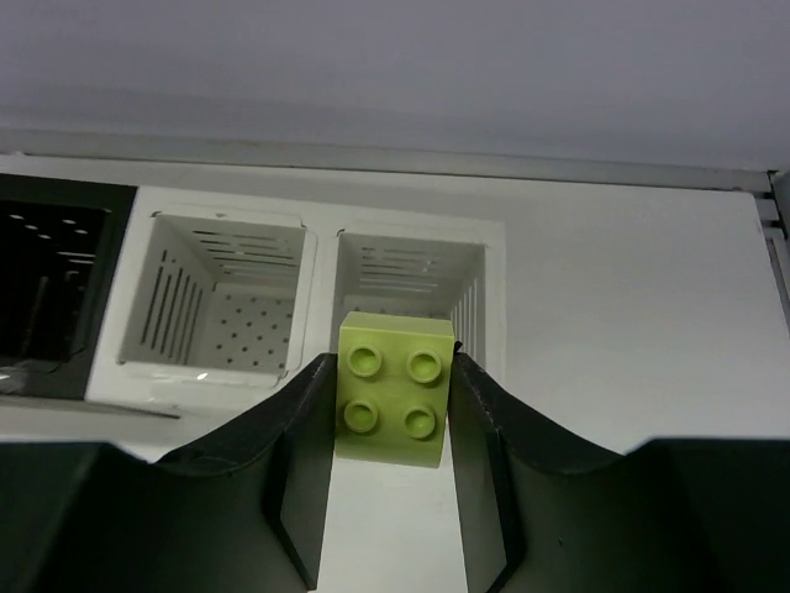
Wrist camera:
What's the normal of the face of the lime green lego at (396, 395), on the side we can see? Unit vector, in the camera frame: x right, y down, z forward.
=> [-0.03, 0.12, -0.99]
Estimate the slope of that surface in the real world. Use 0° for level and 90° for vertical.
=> 27°
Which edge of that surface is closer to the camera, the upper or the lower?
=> Upper
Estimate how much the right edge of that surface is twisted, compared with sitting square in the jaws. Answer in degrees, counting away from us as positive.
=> -1
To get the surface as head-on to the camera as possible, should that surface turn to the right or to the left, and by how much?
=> Turn it right by 2°
